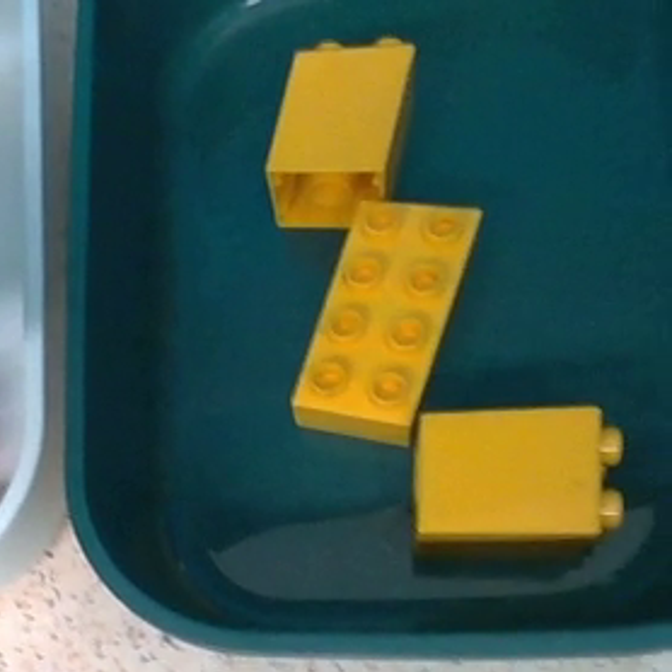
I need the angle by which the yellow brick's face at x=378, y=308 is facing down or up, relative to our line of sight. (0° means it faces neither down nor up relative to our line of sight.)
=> 24 degrees up.
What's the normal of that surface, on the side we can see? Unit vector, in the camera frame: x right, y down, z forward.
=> [-0.06, -0.39, -0.92]
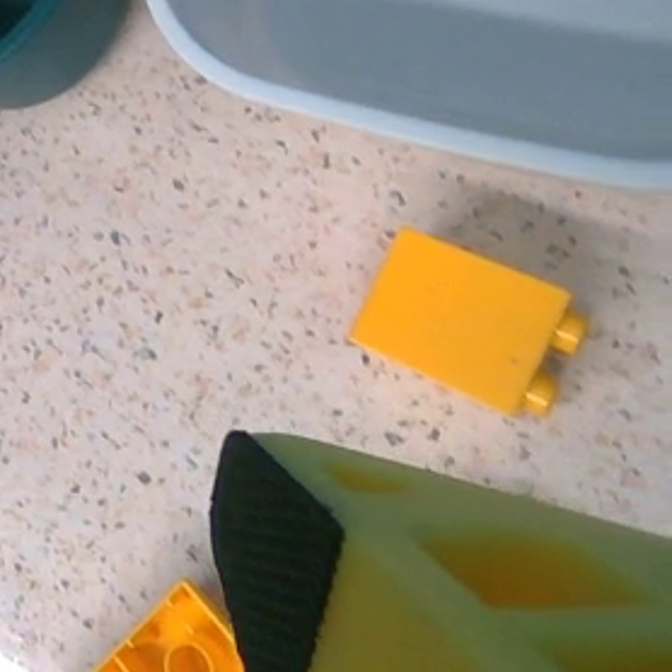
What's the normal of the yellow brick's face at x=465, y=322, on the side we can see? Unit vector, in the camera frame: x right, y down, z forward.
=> [-0.21, -0.07, -0.97]
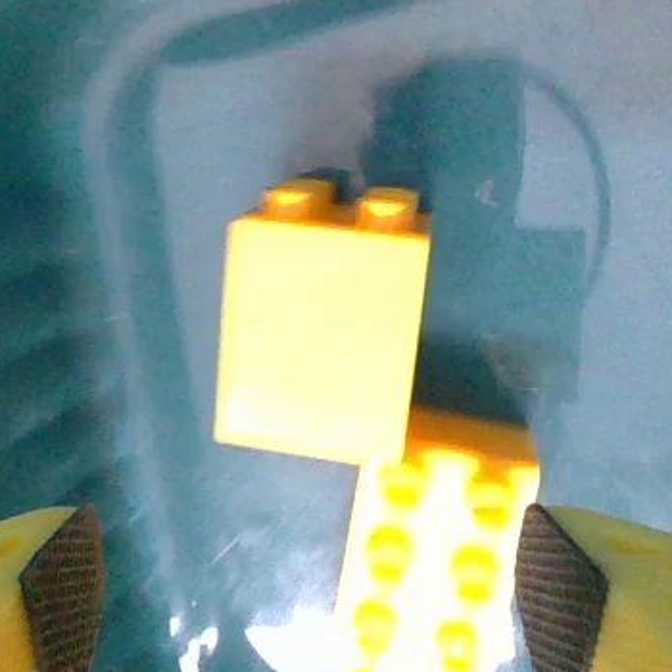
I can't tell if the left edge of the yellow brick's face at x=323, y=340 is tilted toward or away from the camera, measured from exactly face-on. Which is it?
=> Away.
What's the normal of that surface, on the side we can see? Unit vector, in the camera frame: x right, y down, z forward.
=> [-0.14, 0.27, -0.95]
